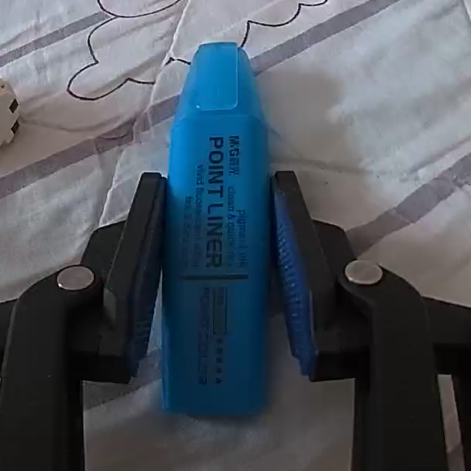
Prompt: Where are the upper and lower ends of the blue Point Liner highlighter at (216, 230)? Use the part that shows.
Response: (218, 43) and (212, 415)

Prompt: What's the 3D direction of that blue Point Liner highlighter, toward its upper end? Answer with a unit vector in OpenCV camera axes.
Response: [0.00, -0.95, 0.31]

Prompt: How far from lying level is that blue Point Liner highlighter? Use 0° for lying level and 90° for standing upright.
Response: 7°.

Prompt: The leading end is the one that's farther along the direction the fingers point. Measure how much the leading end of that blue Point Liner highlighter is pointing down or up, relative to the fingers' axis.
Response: Up by 37°.

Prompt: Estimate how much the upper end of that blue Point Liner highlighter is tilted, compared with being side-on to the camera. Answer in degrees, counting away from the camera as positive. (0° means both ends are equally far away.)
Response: 22

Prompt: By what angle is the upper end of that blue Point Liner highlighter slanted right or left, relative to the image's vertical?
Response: Right by 1°.

